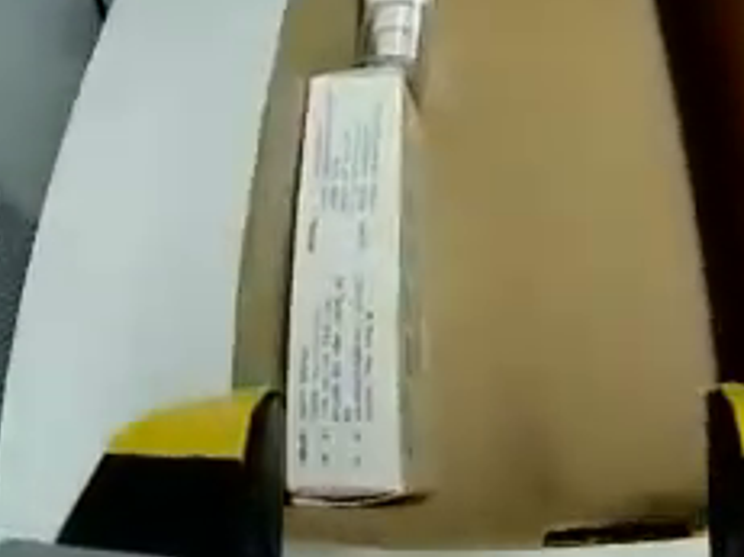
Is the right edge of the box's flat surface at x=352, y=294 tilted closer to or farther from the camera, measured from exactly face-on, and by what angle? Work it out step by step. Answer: Normal (right, down, forward): (-0.14, -0.32, -0.94)
Result: 10° closer
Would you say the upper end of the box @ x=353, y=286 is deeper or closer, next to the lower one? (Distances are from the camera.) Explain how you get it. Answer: Ends: upper x=359, y=67; lower x=358, y=503
Axis, lower to upper (right, down, forward): (0.00, -0.95, 0.32)
Result: deeper
